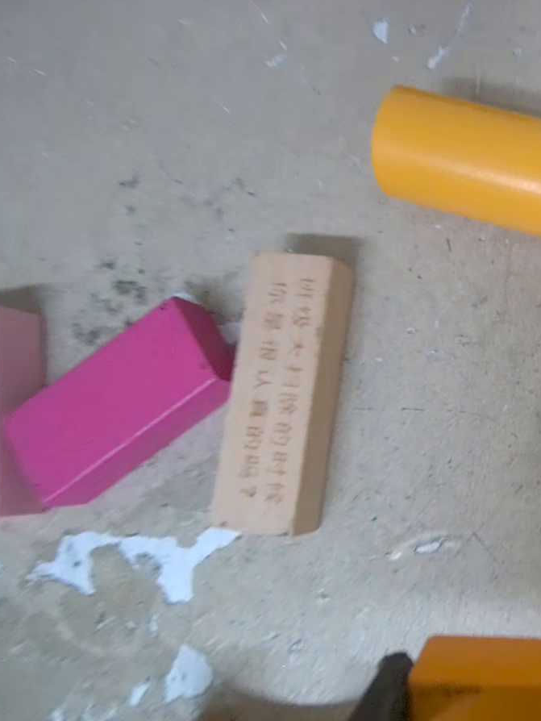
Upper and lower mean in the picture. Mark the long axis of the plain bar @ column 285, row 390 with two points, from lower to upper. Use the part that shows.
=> column 258, row 535 and column 310, row 251
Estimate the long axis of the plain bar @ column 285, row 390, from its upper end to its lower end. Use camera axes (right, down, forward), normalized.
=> (-0.18, 0.98, -0.08)
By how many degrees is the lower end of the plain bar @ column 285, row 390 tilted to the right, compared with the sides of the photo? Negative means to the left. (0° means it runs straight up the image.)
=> -10
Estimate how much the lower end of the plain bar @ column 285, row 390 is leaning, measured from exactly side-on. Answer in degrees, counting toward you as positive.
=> 2
